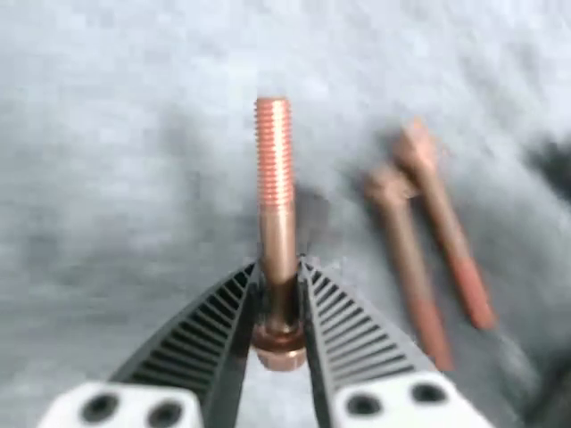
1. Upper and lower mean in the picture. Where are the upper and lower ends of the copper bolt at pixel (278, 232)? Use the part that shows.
(274, 98) and (281, 370)
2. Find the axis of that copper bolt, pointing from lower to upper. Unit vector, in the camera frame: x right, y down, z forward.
(-0.02, -0.99, -0.16)
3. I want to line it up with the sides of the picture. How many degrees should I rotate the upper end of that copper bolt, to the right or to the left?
turn it 2° right
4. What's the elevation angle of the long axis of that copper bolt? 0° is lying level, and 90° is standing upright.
12°
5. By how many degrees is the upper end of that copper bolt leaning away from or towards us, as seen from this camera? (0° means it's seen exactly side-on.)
13° towards
